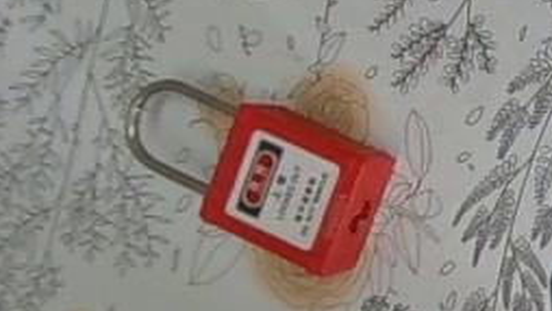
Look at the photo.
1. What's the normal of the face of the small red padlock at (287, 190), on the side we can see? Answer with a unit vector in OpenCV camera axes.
[-0.55, 0.01, -0.84]
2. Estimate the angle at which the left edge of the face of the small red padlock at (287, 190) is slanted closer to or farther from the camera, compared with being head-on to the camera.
33° farther from the camera.
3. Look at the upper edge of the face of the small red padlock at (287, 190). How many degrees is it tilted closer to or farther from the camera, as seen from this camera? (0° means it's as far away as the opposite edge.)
3° closer to the camera.
